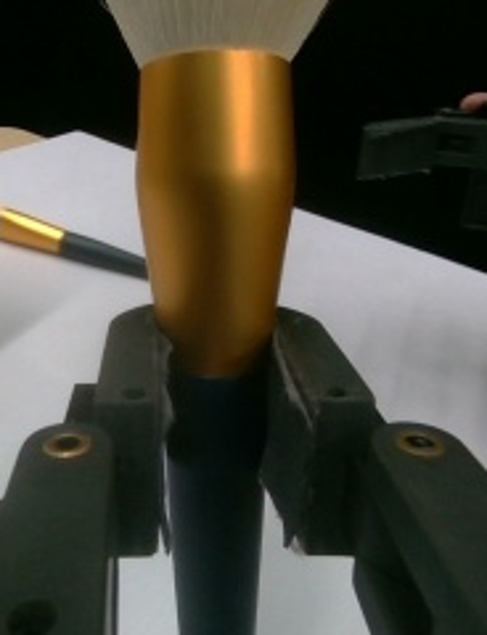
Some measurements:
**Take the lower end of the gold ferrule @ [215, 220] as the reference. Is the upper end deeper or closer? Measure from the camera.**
Closer.

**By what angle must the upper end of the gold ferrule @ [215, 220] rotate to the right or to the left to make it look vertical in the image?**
Turn it right by 1 degree.

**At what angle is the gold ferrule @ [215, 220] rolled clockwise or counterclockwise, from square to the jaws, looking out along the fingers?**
CCW by 2 degrees.

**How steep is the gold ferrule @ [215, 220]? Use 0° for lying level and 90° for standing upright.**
69 degrees.

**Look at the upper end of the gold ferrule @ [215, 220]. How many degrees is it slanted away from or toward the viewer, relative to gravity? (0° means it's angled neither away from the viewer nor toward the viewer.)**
Away by 14 degrees.

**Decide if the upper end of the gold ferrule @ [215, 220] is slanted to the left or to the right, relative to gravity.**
Left.

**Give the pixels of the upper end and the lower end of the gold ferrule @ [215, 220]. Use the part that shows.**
[213, 52] and [216, 374]

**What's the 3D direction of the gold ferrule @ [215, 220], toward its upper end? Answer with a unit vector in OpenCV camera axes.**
[0.00, -0.95, -0.30]

